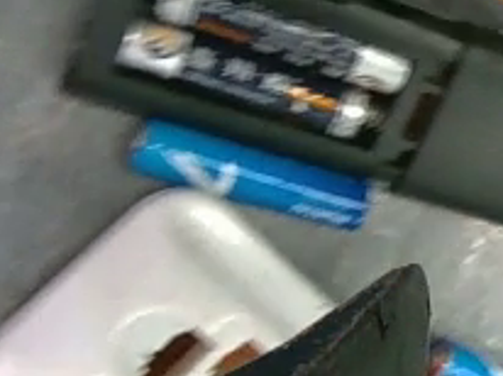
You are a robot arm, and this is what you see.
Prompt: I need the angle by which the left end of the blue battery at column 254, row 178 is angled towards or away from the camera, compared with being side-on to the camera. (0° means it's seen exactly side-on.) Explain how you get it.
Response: Ends: left column 134, row 142; right column 366, row 211
Axis, right to left (right, down, forward): (-0.94, -0.30, -0.16)
Result: 9 degrees towards

